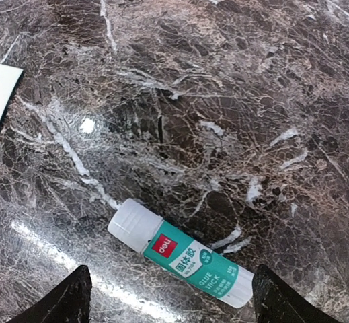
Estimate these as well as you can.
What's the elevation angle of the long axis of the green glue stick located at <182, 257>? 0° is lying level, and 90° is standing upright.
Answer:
2 degrees.
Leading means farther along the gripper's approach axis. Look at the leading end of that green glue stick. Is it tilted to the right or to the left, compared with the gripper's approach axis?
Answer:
Left.
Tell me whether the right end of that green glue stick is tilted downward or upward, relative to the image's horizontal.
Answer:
Down.
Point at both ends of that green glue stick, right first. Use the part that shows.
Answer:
<251, 297> and <116, 212>
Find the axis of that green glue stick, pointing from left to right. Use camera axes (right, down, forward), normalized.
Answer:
(0.84, 0.54, -0.12)
